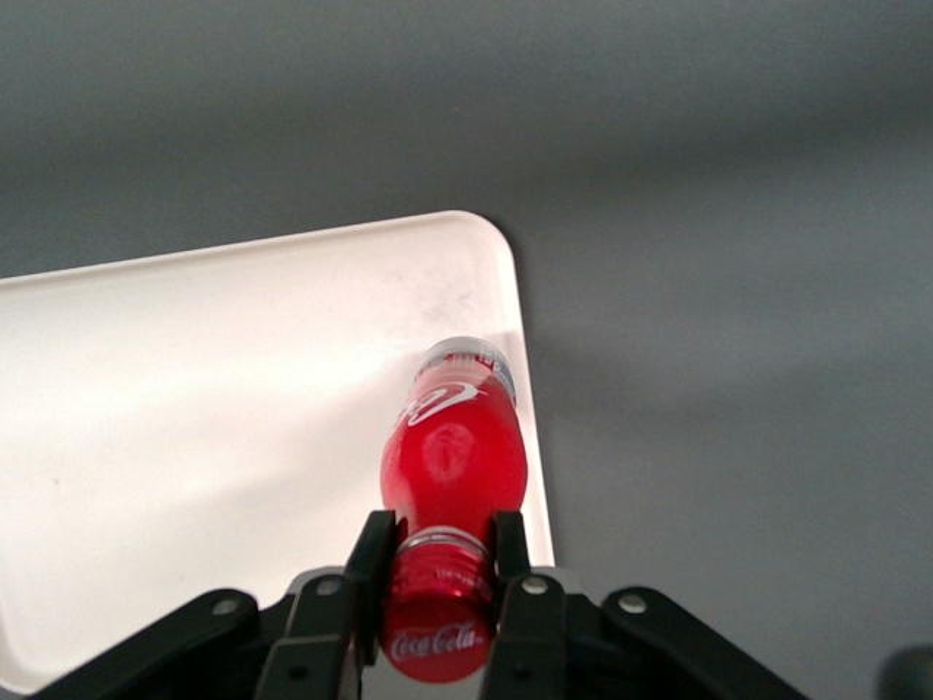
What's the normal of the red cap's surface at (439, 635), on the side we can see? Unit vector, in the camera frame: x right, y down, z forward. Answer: x=0.01, y=0.22, z=-0.98
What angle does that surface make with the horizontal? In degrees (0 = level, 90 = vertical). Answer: 6°
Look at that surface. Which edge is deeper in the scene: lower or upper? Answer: lower
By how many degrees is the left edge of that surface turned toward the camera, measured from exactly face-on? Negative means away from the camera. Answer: -2
